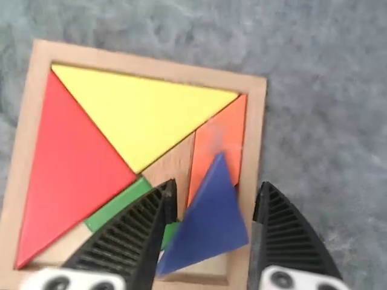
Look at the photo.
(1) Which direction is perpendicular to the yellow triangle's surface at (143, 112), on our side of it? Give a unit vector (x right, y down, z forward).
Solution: [0.14, -0.09, -0.99]
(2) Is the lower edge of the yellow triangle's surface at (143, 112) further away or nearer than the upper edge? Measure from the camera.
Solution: Nearer.
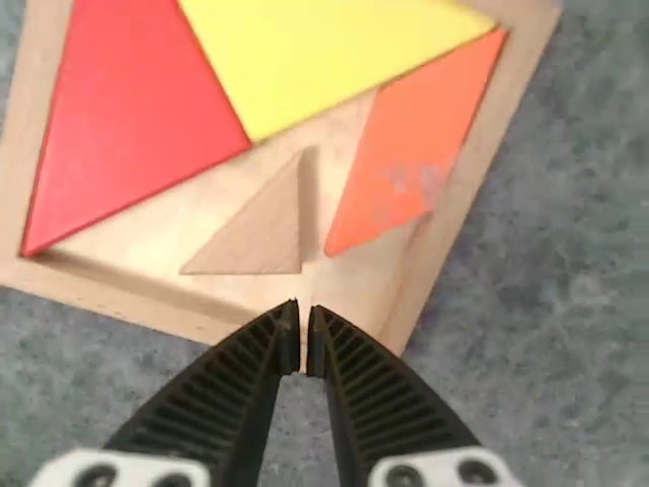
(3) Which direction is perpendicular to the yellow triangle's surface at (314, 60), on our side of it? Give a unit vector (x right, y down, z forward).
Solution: [0.07, 0.32, -0.95]
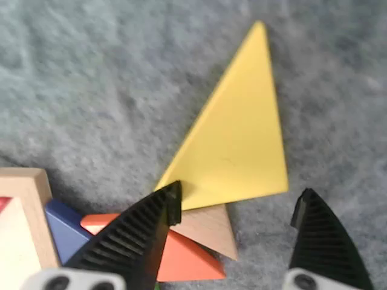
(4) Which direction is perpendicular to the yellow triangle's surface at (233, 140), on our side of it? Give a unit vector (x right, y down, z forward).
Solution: [-0.08, 0.41, -0.91]
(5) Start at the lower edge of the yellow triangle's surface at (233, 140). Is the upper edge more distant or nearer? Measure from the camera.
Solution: Nearer.
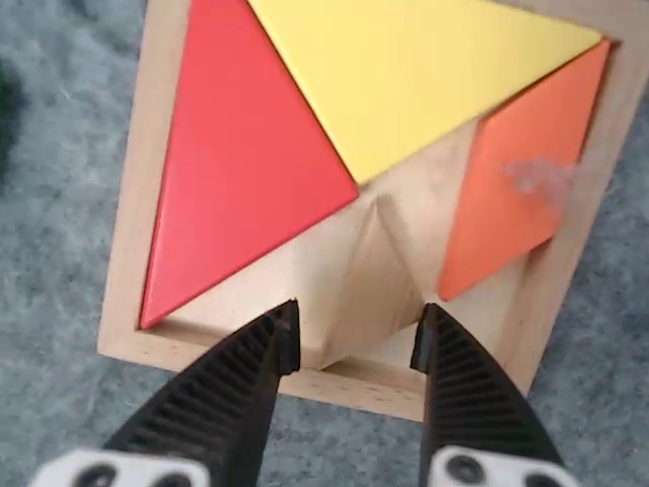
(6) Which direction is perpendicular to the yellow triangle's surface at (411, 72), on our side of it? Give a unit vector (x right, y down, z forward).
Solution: [0.01, 0.21, -0.98]
